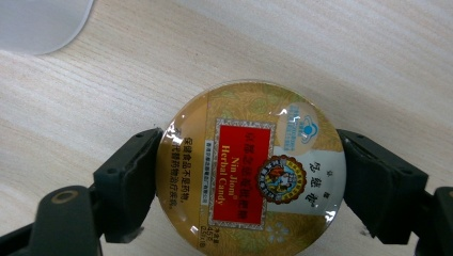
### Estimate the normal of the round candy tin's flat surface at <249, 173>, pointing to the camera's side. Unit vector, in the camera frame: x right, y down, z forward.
(-0.03, 0.11, -0.99)

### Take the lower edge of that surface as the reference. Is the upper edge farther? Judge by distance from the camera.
No.

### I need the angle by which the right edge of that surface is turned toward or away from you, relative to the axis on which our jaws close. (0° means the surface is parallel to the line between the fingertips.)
2° toward.

